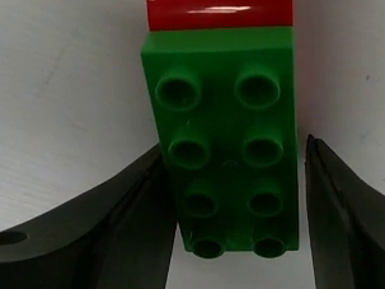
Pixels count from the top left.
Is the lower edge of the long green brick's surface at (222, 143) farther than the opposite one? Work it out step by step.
Normal (right, down, forward): [-0.13, 0.67, -0.73]
Result: Yes

